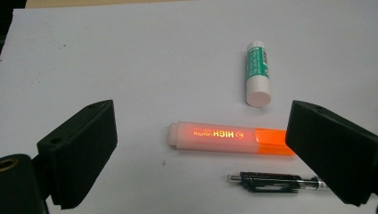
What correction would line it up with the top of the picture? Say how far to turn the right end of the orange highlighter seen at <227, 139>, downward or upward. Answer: turn it 5 degrees up
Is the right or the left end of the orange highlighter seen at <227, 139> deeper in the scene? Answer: right
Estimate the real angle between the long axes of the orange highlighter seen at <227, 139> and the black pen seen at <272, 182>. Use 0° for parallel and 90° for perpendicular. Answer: 0 degrees
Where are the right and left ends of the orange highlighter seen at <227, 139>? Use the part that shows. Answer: <294, 145> and <168, 134>
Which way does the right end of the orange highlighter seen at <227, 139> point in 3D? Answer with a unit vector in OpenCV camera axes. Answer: x=0.99, y=0.10, z=0.09
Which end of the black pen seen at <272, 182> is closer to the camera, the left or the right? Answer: left
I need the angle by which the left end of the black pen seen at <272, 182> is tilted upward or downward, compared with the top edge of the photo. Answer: 4 degrees up
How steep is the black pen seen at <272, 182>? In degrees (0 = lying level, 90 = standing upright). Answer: 1 degree
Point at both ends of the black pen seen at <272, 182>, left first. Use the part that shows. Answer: <227, 179> and <326, 186>
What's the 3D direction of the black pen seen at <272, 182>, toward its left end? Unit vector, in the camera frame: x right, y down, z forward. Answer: x=-0.99, y=-0.10, z=-0.09
